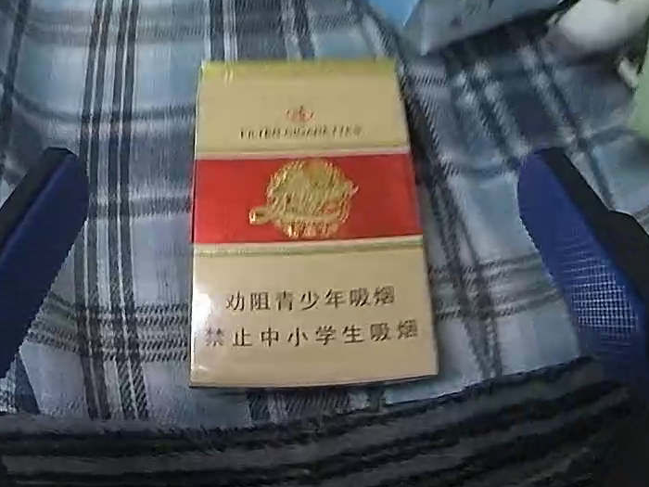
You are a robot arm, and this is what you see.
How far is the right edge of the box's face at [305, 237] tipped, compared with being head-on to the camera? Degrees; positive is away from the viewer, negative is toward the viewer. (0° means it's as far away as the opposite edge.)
2

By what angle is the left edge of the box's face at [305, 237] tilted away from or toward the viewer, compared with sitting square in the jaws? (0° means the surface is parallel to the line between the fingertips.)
1° toward

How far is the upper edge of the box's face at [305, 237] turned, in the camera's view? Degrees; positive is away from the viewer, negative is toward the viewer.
17

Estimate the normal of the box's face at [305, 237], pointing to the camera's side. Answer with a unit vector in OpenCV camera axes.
[0.06, -0.28, -0.96]

